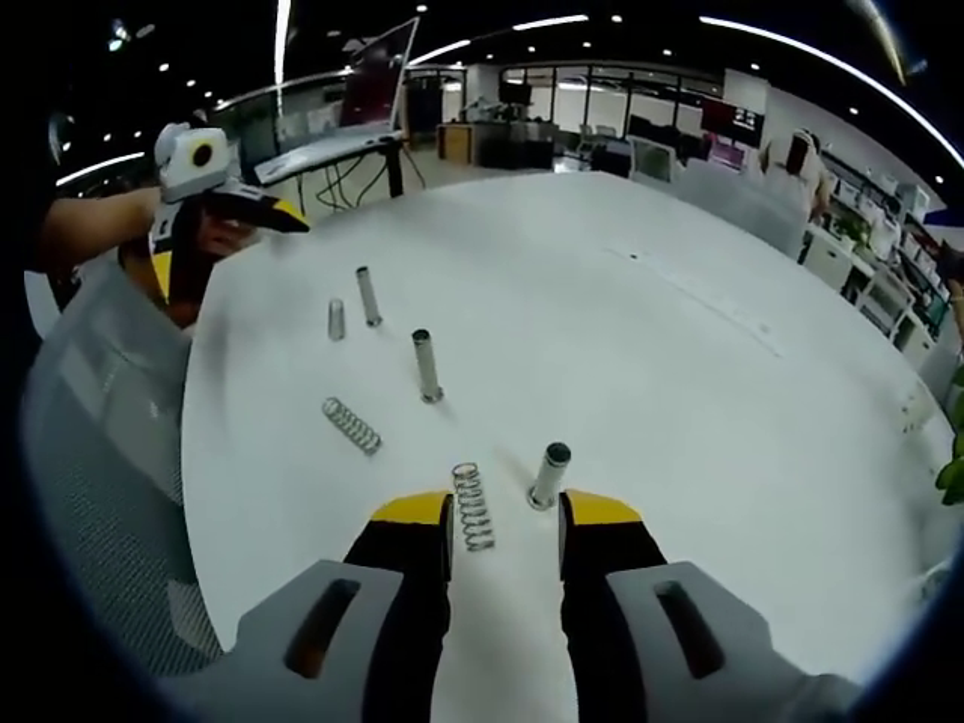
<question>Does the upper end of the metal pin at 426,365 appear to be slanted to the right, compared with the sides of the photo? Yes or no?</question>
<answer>No</answer>
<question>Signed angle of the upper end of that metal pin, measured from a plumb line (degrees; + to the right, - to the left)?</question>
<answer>0</answer>
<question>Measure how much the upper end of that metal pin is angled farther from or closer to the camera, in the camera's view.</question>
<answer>Closer by 45 degrees</answer>
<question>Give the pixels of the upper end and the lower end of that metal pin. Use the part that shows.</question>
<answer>420,329 and 433,402</answer>
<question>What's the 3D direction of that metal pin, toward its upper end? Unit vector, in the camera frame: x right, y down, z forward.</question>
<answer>(-0.01, -0.72, -0.70)</answer>
